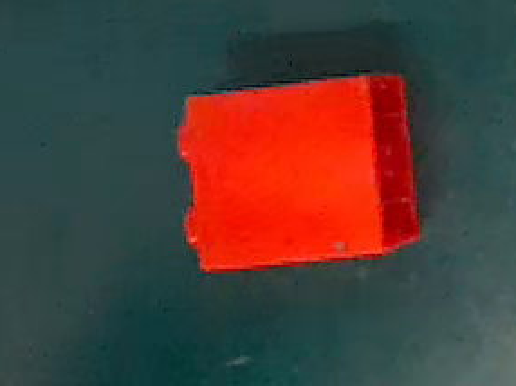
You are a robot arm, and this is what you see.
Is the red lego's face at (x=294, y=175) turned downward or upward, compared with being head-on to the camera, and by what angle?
6° downward
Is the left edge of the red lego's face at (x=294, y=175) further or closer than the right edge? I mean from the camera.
Further
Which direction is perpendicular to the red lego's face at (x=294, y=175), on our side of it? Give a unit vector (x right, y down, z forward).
x=-0.48, y=0.10, z=-0.87
